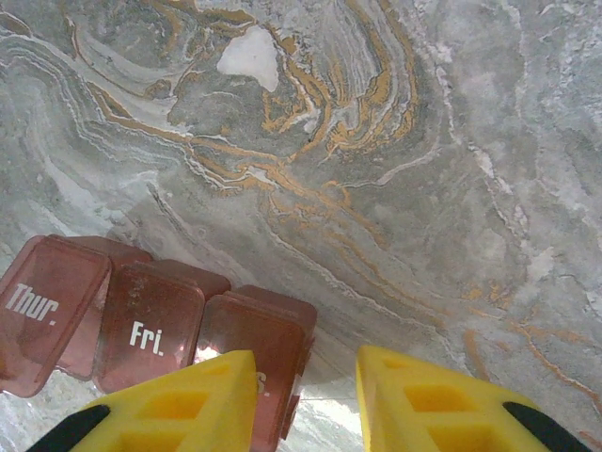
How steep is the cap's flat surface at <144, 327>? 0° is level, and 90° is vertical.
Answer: 1°.
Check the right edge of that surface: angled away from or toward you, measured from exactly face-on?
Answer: Toward.
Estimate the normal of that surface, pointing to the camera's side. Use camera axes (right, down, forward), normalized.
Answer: (-0.19, 0.02, -0.98)
